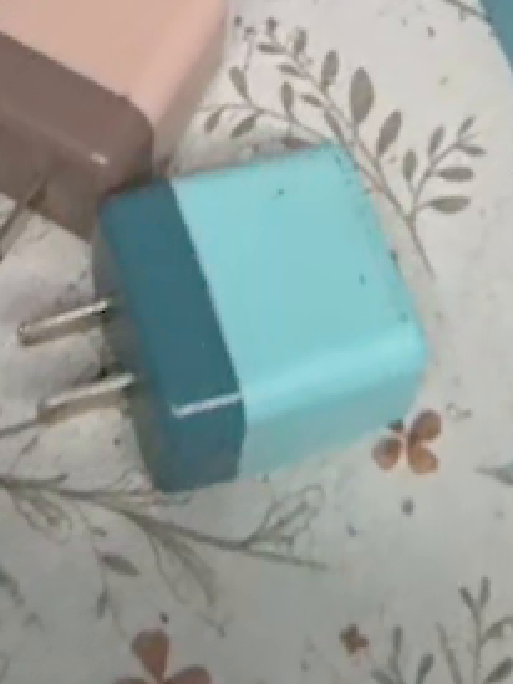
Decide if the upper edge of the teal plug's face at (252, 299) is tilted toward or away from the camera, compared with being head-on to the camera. Away from the camera.
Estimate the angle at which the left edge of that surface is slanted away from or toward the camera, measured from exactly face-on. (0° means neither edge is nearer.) 7° toward the camera.
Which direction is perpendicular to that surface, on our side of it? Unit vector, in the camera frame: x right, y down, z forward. x=0.10, y=-0.45, z=-0.89
